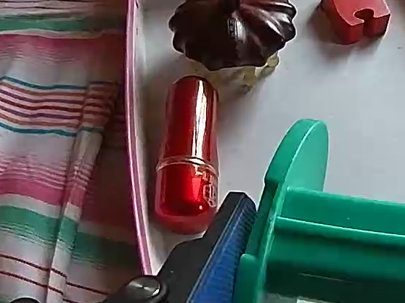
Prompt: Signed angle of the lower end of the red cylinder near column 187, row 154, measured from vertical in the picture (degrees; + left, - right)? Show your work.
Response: Ends: lower column 184, row 234; upper column 194, row 74
Result: 4

